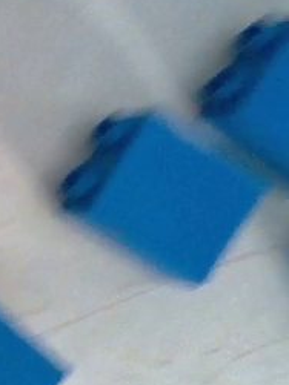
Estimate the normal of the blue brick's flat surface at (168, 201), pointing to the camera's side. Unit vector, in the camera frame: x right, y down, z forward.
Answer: [0.56, 0.03, -0.83]
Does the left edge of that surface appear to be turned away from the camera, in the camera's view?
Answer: no
